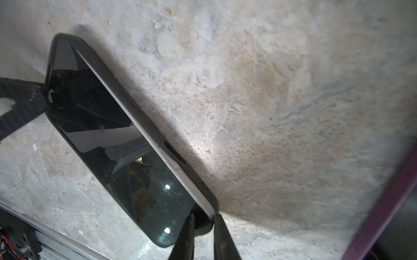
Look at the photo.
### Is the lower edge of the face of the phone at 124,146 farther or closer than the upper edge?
Farther.

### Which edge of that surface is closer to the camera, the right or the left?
Right.

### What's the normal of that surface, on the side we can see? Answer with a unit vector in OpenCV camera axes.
x=-0.28, y=0.28, z=-0.92

